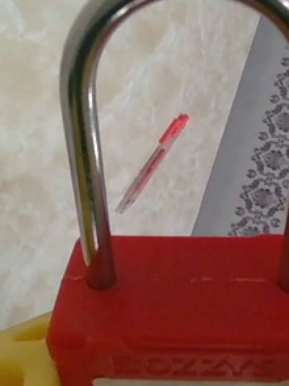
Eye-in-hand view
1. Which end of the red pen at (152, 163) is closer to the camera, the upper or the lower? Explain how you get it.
Ends: lower (119, 213); upper (185, 113)
Axis, upper to lower (right, down, forward): [-0.48, 0.75, -0.45]
Result: the lower end
